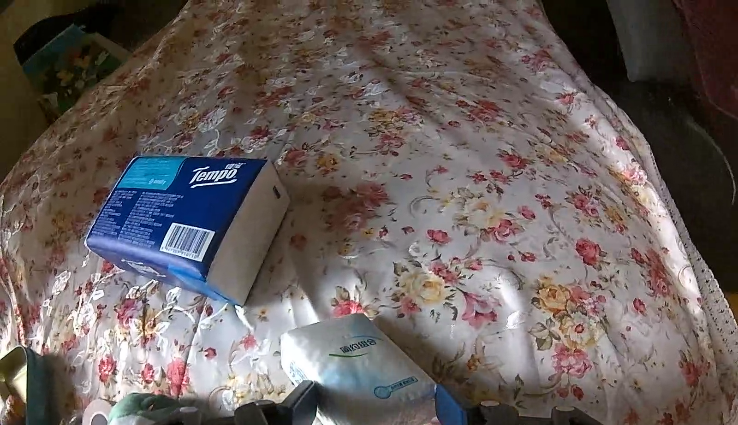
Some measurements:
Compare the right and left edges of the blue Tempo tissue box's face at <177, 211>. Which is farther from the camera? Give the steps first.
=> Normal (right, down, forward): [-0.10, -0.57, -0.82]
Result: left
